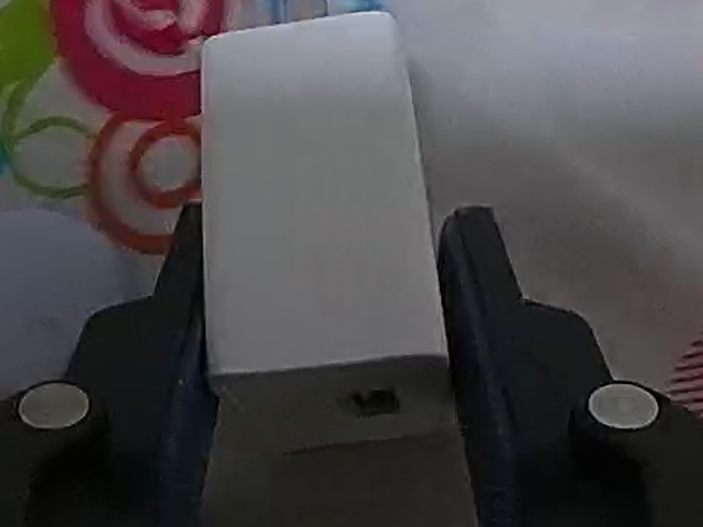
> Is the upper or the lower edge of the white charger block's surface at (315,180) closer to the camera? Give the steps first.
Normal (right, down, forward): x=-0.06, y=-0.51, z=-0.86
Result: lower
